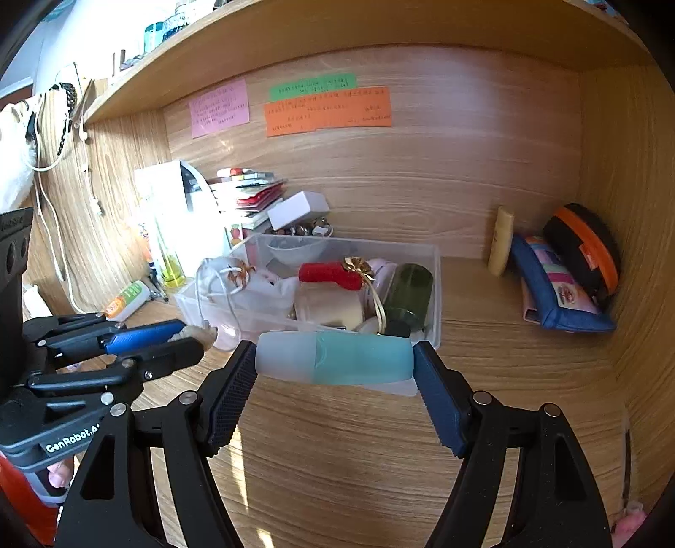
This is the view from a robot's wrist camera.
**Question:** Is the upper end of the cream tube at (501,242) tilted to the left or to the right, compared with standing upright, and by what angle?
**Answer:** 0 degrees

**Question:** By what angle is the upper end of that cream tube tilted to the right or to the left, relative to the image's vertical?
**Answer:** to the right by 11 degrees

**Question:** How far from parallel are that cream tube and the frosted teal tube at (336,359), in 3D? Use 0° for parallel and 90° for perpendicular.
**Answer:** 83 degrees

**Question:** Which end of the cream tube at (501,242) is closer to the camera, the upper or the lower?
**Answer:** the upper end

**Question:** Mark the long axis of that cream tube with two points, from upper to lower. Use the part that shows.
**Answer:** (507,207) and (494,276)

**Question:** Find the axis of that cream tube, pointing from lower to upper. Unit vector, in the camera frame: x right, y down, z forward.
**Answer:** (-0.11, -0.84, -0.53)

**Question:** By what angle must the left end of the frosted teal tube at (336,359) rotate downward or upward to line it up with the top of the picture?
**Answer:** turn it downward by 2 degrees

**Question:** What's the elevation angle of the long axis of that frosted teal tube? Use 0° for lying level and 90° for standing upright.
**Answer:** 6 degrees

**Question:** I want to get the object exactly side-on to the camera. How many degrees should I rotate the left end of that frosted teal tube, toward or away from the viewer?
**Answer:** 0 degrees

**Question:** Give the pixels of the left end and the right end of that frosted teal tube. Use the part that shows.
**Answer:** (255,354) and (416,360)

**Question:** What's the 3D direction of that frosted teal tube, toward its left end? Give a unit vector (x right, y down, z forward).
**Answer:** (-1.00, -0.03, 0.01)

